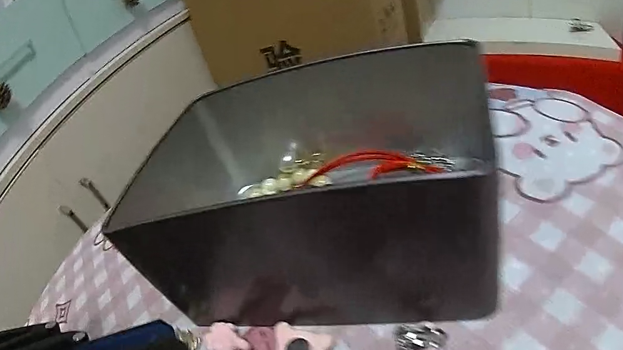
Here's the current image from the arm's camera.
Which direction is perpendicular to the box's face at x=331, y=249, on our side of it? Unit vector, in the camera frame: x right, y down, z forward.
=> (-0.23, 0.64, -0.74)
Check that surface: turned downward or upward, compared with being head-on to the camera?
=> down
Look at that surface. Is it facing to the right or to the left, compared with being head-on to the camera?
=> left
